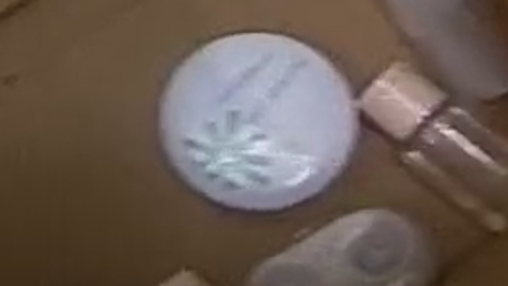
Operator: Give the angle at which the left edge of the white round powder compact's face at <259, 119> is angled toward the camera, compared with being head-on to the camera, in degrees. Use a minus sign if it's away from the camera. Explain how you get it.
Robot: Normal (right, down, forward): (-0.01, -0.06, -1.00)
Result: -1
